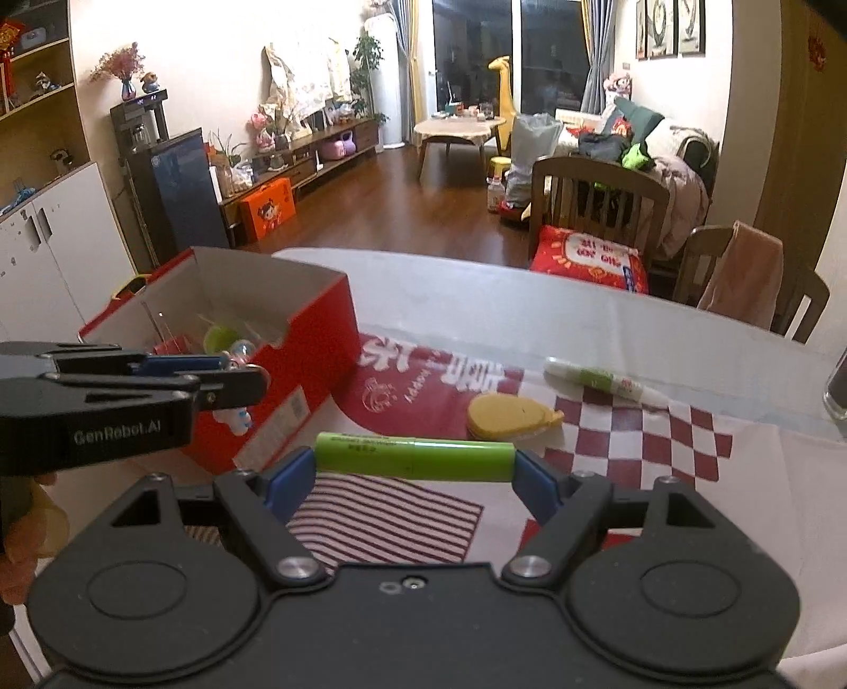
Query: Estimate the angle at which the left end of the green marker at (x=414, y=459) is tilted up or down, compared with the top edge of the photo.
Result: 4° up
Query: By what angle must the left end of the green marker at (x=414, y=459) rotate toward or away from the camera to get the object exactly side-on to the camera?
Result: turn it 3° toward the camera
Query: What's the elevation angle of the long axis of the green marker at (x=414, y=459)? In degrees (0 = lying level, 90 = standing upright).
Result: 3°
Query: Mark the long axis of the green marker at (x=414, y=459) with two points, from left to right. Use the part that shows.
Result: (x=314, y=451) and (x=514, y=463)
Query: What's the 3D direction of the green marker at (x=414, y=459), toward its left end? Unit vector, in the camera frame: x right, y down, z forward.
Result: [-1.00, -0.05, 0.04]
